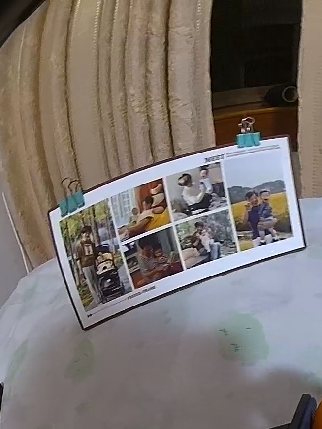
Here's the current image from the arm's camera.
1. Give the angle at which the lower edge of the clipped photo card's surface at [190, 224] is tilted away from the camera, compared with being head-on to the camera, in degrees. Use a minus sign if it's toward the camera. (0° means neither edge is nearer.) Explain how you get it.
Normal (right, down, forward): (-0.07, 0.00, -1.00)
Result: 2
